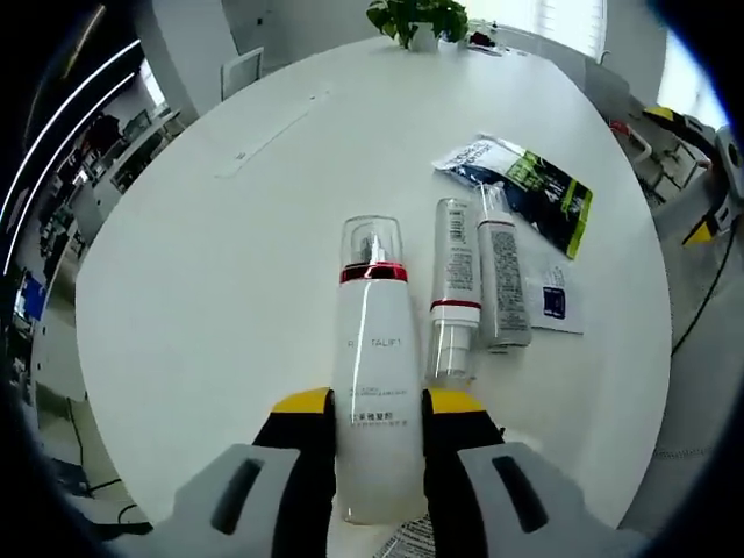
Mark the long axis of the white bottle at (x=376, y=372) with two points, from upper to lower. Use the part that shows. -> (x=370, y=216) and (x=383, y=523)
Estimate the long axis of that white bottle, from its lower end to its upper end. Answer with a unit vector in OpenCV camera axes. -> x=-0.03, y=-0.85, z=0.53
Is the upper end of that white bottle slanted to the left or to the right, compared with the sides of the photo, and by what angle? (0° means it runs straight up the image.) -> to the left by 2°
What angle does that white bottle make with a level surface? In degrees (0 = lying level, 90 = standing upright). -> 4°
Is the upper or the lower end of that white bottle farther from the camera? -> the upper end
